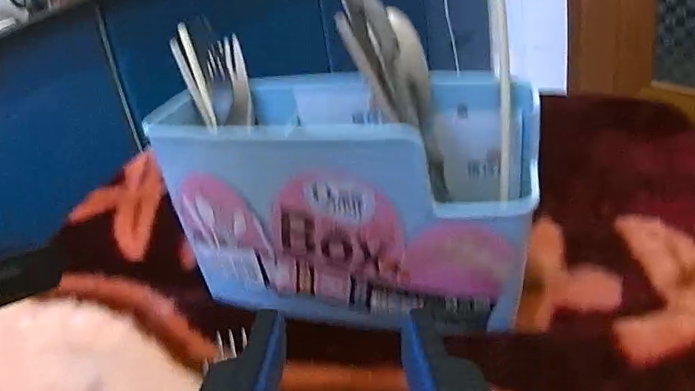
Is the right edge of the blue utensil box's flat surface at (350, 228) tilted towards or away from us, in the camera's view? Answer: Towards.
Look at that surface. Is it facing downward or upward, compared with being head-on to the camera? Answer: Down.
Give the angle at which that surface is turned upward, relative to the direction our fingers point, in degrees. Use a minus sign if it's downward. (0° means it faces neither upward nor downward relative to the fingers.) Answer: -21
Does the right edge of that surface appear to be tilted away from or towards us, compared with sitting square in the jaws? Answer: Towards.
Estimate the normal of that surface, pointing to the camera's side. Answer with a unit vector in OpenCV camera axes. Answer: [-0.27, 0.55, -0.79]
